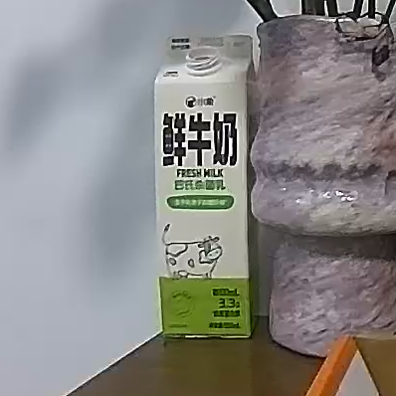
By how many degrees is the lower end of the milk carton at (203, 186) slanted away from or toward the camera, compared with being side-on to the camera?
6 degrees away
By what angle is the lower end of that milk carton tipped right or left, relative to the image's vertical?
2 degrees right
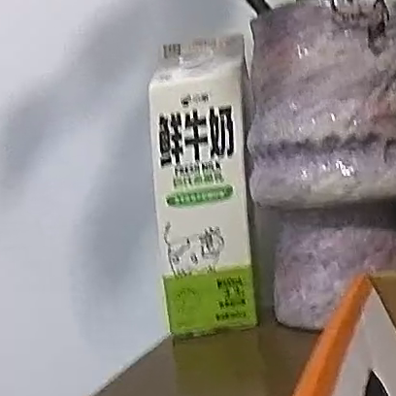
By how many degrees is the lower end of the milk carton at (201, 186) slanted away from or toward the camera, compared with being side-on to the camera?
2 degrees away
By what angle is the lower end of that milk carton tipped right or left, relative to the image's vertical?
4 degrees right
